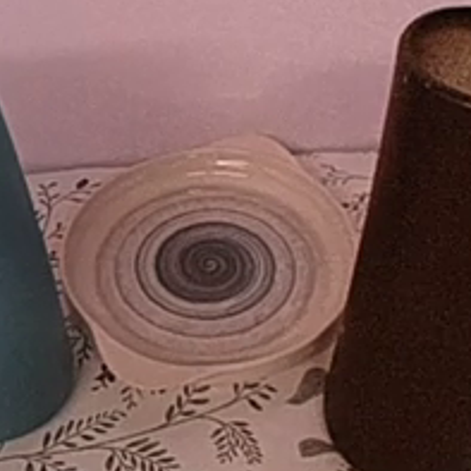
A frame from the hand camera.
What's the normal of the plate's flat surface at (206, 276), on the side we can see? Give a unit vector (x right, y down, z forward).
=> [0.02, -0.72, -0.69]
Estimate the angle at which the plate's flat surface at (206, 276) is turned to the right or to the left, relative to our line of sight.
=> 1 degree to the right
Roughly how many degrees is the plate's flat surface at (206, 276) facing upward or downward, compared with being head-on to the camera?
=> 43 degrees upward
